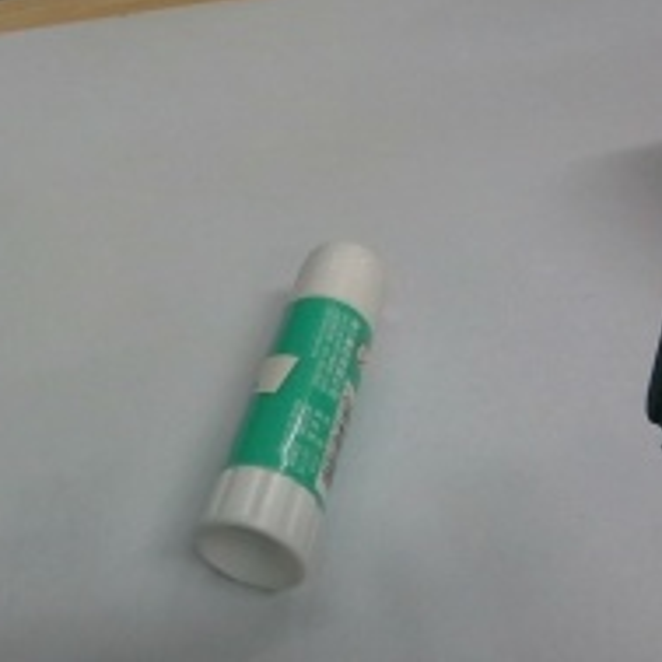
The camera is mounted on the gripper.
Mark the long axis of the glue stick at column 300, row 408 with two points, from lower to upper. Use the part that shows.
column 239, row 581 and column 357, row 246
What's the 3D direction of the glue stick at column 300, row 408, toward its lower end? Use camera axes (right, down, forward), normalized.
x=-0.24, y=0.69, z=-0.69
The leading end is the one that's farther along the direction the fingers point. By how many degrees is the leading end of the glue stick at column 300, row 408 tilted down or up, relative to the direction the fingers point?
23° up.
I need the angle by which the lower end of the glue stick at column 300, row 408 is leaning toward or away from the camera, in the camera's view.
39° toward the camera.
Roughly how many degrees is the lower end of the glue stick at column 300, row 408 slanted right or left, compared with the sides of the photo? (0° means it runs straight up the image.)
19° left.
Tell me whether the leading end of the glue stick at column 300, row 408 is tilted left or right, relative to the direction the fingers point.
Right.
